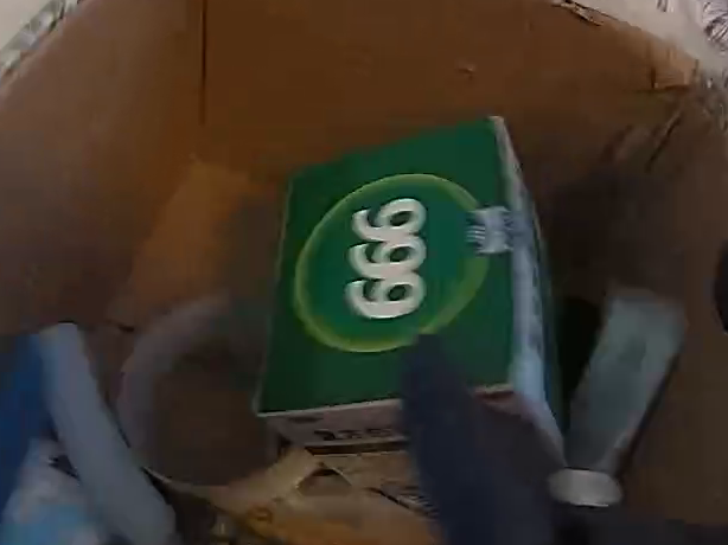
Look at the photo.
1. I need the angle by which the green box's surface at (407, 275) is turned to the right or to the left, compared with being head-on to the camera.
To the left by 20°.
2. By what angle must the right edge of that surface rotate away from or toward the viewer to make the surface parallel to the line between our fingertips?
Turn it away from the viewer by 30°.
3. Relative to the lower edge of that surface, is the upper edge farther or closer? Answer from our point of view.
Farther.
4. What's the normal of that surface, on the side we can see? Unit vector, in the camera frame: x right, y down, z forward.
(-0.34, -0.49, -0.80)
